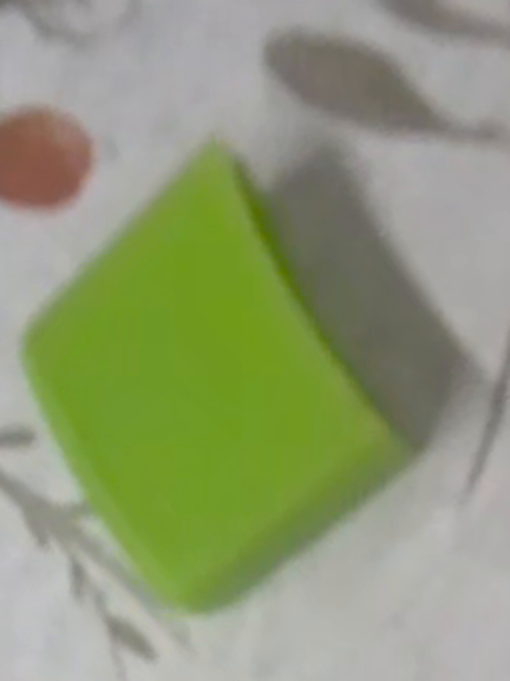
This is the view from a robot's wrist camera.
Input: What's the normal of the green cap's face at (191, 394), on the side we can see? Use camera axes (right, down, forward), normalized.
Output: [-0.33, -0.24, -0.91]
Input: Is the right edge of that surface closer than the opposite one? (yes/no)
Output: yes
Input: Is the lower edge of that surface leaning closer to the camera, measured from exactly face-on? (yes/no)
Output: yes
